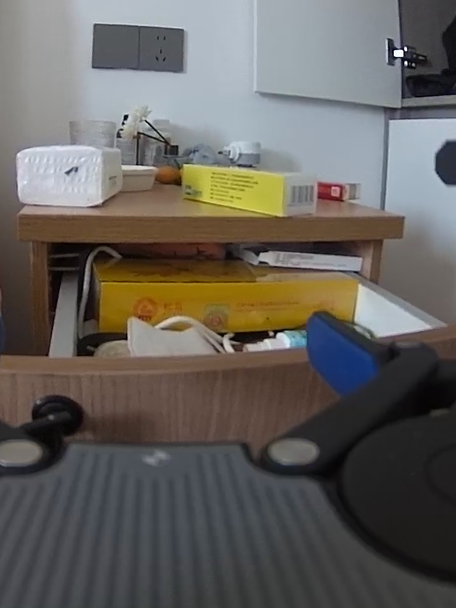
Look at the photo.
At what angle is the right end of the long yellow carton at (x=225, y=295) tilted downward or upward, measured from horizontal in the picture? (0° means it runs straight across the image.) downward by 4°
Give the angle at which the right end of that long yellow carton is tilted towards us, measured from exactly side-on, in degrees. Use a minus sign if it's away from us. -22
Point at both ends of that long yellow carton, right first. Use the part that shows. (x=357, y=303) and (x=93, y=283)
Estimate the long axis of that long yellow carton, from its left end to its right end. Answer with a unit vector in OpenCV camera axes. [0.94, 0.07, 0.34]
